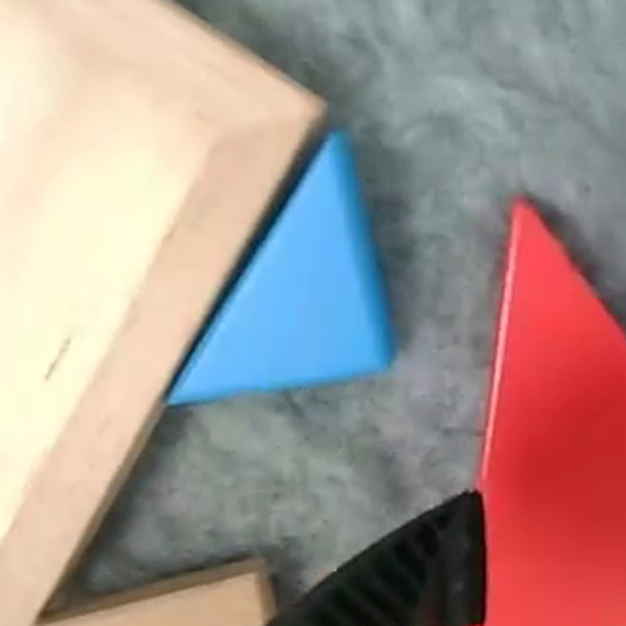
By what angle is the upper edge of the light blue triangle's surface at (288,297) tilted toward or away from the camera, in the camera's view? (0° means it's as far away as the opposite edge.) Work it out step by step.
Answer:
Normal (right, down, forward): (-0.19, 0.21, -0.96)
Result: Toward the camera by 11°
